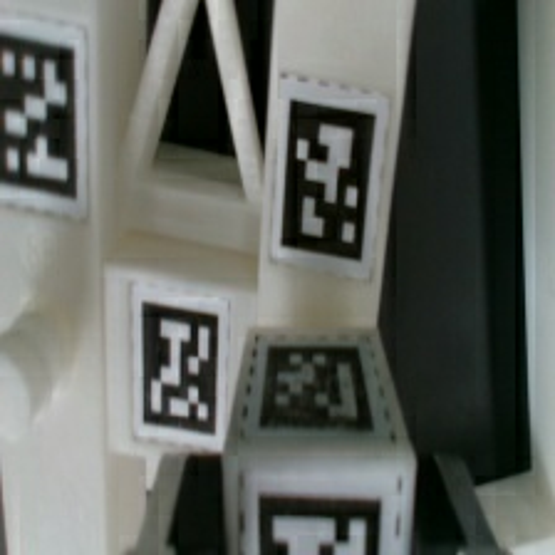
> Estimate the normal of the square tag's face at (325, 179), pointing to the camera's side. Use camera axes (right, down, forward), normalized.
x=-0.08, y=0.31, z=-0.95
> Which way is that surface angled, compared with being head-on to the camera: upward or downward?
down
